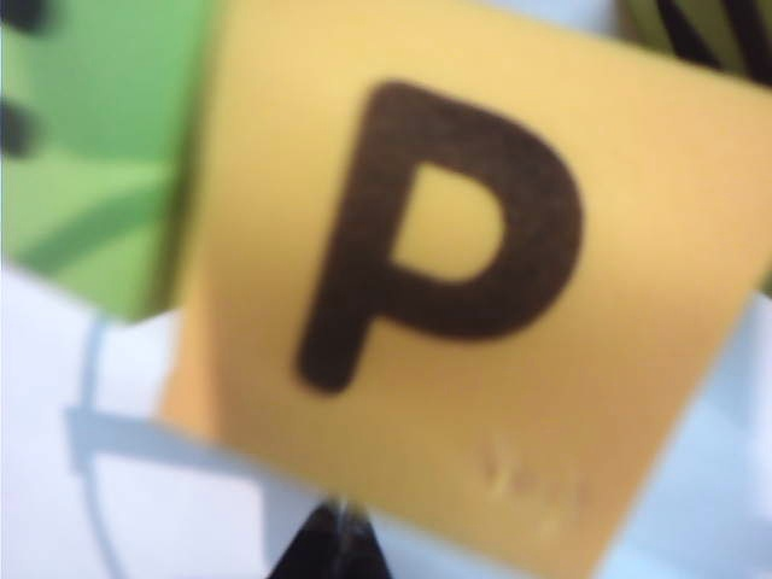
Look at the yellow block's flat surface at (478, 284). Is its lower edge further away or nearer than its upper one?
Further away.
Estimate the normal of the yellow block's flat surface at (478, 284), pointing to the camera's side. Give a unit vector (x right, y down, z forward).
(-0.24, 0.24, -0.94)
